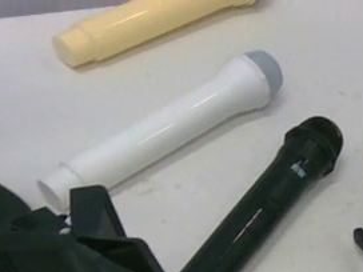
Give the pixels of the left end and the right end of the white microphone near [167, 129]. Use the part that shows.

[44, 199] and [279, 65]

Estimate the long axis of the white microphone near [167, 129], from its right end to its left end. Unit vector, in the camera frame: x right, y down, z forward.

x=-0.75, y=0.50, z=-0.43

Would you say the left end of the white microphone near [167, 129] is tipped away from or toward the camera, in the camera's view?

toward

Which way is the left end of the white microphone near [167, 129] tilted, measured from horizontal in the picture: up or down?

down

